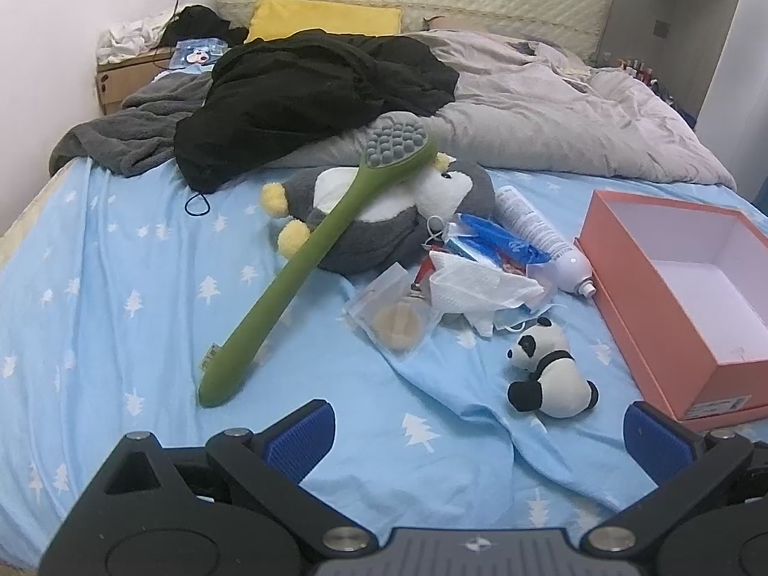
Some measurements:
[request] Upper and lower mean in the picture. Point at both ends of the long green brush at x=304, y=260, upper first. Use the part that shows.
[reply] x=422, y=124 and x=202, y=406
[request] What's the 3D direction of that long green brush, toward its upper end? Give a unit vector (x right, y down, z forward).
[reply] [0.50, -0.75, 0.44]
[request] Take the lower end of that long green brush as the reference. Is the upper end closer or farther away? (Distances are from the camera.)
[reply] farther away
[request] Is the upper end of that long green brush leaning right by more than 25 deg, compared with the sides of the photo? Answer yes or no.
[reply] yes
